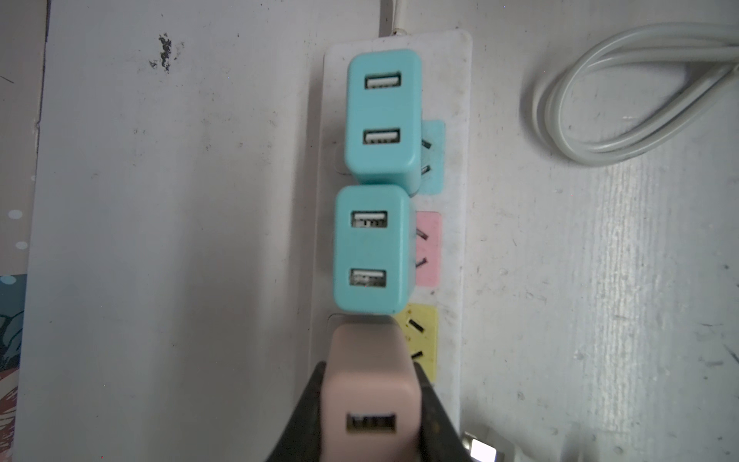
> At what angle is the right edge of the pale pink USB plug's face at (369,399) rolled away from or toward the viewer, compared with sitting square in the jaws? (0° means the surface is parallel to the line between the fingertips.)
toward by 2°
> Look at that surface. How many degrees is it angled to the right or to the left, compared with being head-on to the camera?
left by 1°
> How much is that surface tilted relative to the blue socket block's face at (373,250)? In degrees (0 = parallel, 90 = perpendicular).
11°
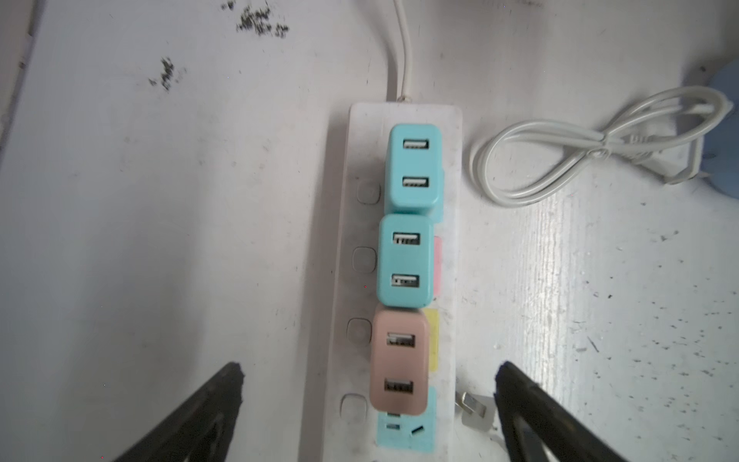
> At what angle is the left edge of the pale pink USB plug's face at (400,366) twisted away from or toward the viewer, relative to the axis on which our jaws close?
away by 5°
